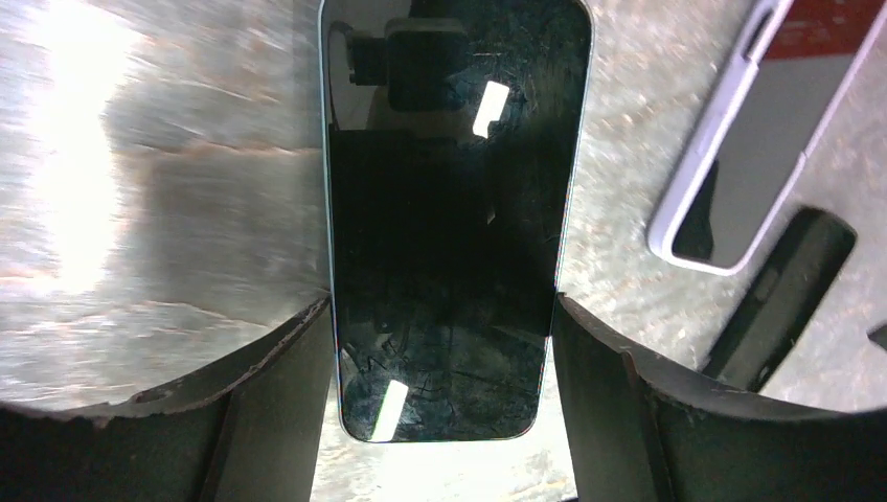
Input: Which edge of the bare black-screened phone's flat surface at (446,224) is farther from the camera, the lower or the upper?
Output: lower
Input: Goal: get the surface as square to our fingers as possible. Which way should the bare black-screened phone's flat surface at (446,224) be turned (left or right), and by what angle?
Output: turn it 6° left
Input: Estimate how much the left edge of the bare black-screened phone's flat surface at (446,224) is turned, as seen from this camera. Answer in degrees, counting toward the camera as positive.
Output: 5
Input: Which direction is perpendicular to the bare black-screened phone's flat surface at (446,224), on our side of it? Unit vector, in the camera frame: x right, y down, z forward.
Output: (0.08, 0.34, -0.94)
